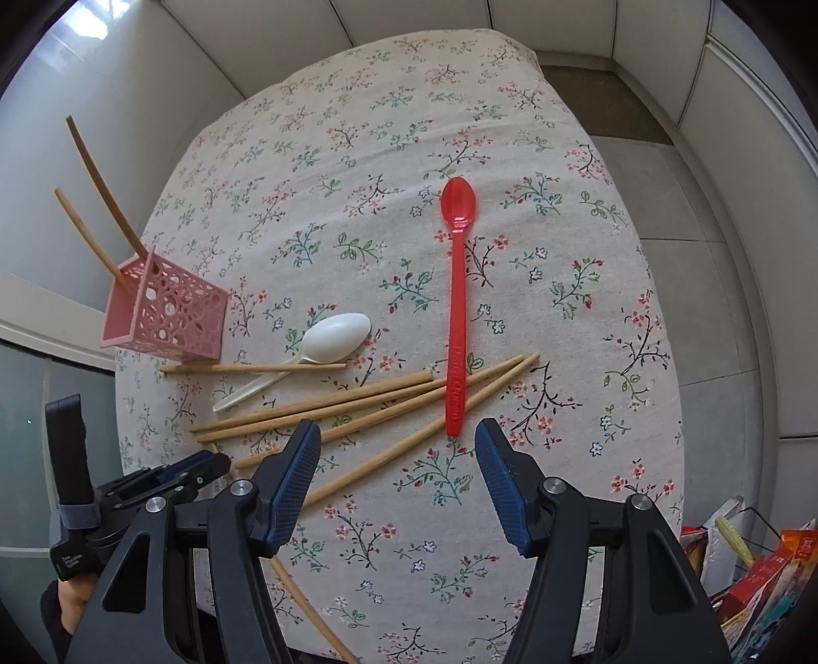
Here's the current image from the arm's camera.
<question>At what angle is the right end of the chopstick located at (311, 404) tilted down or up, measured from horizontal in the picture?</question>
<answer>13° up</answer>
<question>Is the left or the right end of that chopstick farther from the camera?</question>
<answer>left</answer>
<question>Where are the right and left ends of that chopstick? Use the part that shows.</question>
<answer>(432, 374) and (189, 430)</answer>
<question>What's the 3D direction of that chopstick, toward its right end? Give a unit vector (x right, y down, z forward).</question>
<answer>[0.95, -0.28, -0.16]</answer>
